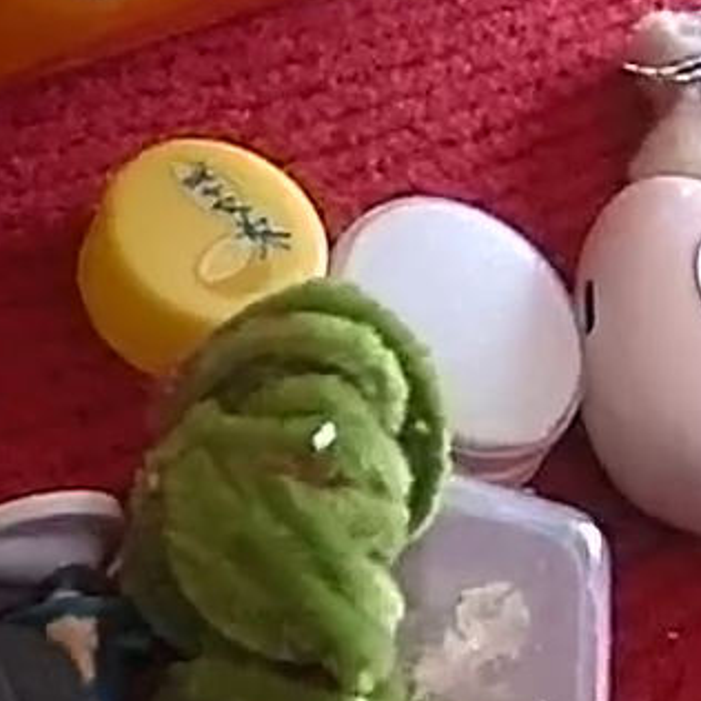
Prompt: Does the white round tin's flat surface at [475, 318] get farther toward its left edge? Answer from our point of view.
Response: Nope.

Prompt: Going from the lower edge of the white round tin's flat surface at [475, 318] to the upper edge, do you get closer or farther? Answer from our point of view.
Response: Farther.

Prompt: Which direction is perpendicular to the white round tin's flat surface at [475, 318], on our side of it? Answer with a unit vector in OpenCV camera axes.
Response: [0.42, -0.53, -0.74]

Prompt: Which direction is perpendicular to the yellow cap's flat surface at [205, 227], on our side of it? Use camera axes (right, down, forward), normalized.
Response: [0.38, -0.54, -0.75]

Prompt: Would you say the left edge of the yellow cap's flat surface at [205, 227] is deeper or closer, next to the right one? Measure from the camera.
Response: Closer.

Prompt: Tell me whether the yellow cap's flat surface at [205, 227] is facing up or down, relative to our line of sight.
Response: Up.

